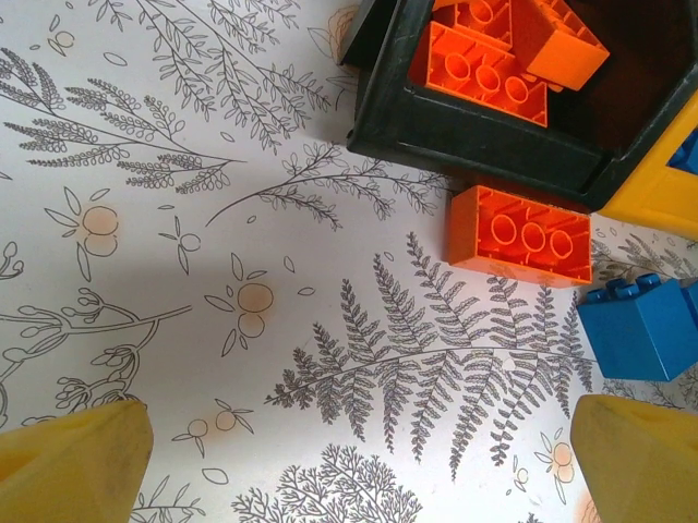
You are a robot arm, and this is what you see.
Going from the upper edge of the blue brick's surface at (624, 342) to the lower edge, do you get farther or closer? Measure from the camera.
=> farther
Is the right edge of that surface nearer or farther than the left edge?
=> nearer
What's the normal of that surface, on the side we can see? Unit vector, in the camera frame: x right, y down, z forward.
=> x=-0.87, y=0.26, z=-0.42
